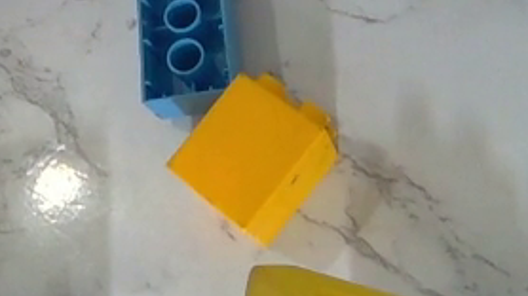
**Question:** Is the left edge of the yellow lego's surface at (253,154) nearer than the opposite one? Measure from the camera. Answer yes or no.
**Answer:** No.

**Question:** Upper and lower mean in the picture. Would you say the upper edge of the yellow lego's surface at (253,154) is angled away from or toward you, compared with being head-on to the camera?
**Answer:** Away from me.

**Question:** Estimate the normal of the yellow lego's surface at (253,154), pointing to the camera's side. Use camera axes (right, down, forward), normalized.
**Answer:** (-0.19, -0.25, -0.95)

